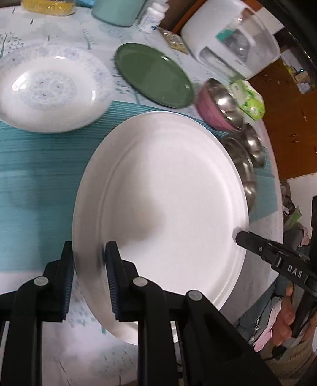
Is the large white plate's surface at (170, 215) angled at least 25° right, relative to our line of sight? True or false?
True.
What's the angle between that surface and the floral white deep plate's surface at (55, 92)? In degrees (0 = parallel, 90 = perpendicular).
8°.
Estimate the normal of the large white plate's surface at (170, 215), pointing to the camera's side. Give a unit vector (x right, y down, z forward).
(0.60, -0.04, -0.80)
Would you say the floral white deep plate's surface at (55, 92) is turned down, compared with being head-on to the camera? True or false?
False.
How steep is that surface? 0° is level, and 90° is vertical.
1°.
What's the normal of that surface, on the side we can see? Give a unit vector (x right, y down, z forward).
(0.58, -0.19, -0.79)
